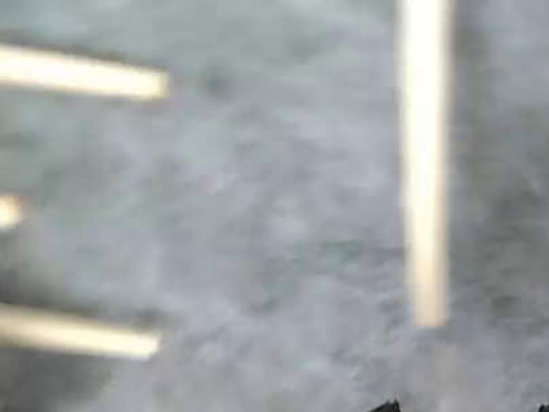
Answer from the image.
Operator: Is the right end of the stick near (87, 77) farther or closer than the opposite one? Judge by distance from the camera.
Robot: closer
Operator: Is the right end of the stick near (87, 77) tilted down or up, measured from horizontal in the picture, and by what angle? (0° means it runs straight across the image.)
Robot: 9° down
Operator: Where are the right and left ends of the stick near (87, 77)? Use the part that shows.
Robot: (167, 90) and (0, 64)
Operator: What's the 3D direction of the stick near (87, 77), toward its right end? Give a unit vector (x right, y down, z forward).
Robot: [0.95, 0.13, -0.27]
